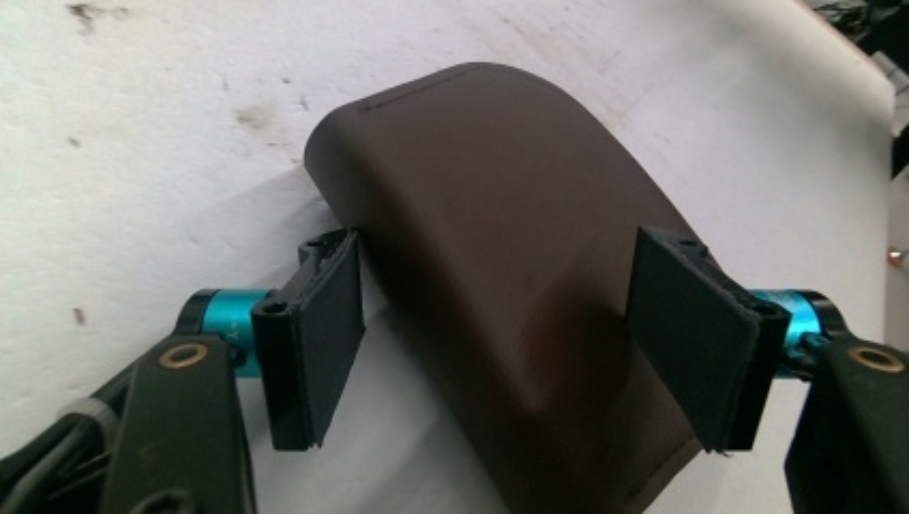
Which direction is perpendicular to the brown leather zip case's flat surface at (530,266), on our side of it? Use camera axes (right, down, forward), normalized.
[0.41, -0.42, -0.81]
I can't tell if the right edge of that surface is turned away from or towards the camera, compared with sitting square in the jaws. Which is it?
away from the camera
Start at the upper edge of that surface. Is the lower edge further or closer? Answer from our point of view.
closer
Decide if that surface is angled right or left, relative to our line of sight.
right
